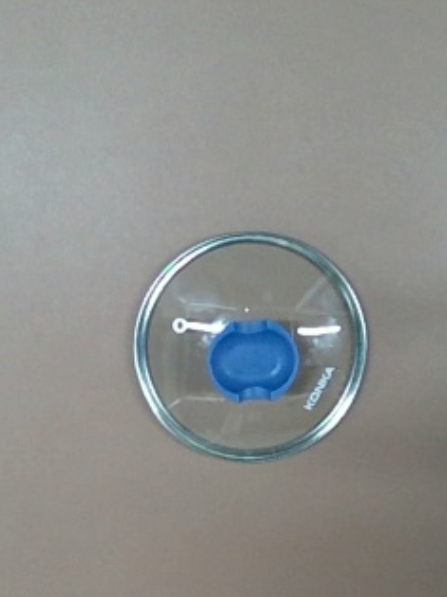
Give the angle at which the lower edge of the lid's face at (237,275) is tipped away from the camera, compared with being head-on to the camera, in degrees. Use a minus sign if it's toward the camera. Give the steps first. Normal (right, down, forward): (-0.01, 0.08, -1.00)
Result: 3
